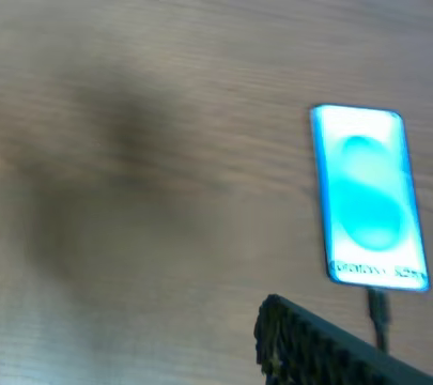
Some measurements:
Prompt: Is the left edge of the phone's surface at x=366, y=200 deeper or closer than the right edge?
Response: closer

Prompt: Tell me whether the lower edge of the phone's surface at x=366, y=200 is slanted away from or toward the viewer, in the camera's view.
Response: toward the viewer

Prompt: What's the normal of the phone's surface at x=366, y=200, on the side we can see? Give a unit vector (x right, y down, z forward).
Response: (0.32, -0.30, -0.90)

